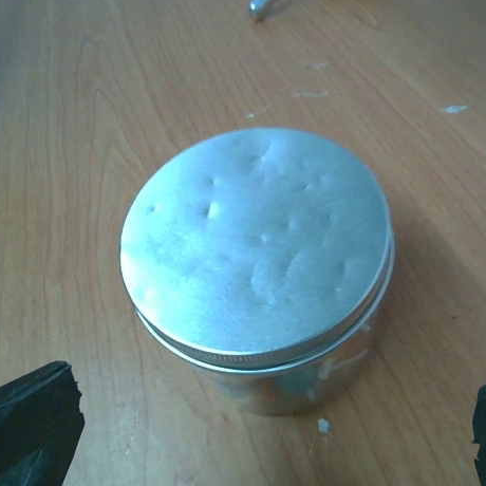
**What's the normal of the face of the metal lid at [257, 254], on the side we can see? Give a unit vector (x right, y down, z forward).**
x=-0.18, y=-0.54, z=-0.82

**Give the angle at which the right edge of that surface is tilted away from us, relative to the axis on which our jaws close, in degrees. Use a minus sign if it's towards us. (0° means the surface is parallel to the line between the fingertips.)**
-6

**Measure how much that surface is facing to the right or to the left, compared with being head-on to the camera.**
Left by 11 deg.

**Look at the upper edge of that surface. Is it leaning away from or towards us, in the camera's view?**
Away.

